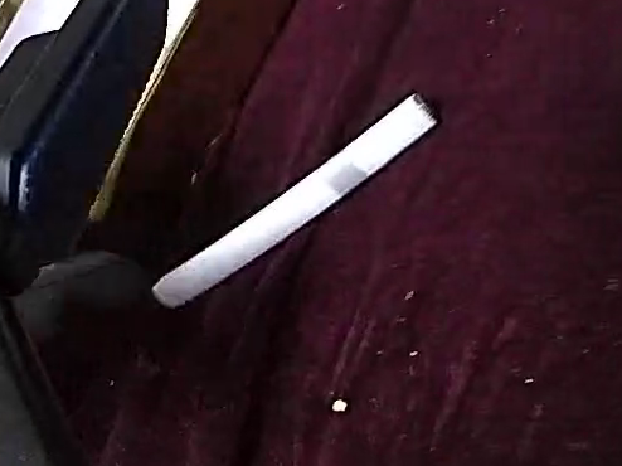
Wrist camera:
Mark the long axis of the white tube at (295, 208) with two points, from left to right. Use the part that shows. (156, 301) and (428, 106)
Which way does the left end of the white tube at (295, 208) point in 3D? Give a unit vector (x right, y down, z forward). x=-0.72, y=0.55, z=0.42
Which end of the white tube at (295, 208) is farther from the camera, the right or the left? Left.
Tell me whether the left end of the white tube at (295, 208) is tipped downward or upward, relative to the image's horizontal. Down.
